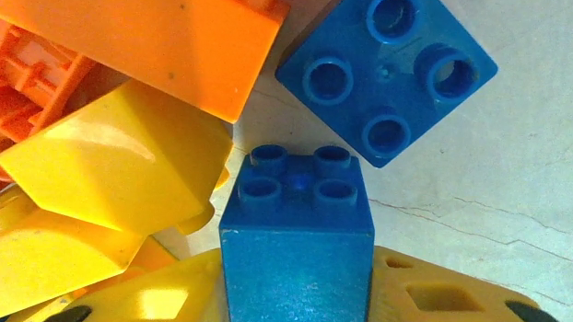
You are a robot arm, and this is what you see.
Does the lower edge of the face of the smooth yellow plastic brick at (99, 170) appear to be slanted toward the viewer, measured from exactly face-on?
No.

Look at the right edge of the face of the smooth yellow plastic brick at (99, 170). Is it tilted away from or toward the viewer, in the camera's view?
Toward the viewer.

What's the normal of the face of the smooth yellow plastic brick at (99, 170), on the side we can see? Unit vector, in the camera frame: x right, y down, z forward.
[-0.08, 0.47, -0.88]

